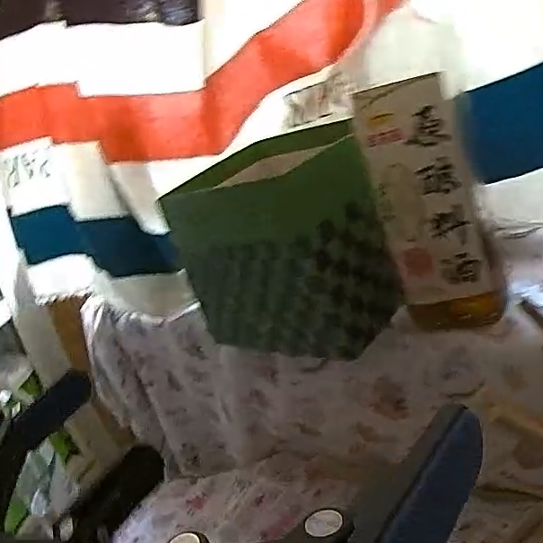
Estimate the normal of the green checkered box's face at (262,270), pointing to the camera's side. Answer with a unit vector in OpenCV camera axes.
(-0.64, 0.51, -0.57)
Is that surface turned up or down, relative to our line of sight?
Down
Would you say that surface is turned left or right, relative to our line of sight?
Left
